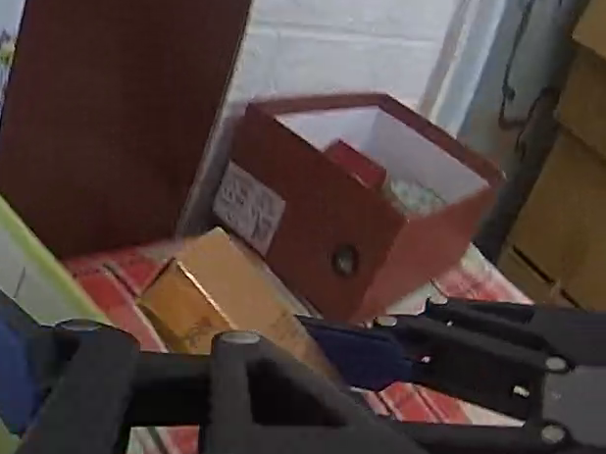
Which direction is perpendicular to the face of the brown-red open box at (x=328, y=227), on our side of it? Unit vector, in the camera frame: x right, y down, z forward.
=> [-0.54, 0.15, -0.83]
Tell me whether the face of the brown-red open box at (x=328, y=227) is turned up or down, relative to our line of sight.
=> Down
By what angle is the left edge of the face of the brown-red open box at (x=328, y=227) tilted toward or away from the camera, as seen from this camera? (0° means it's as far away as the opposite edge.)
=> Away from the camera by 31°
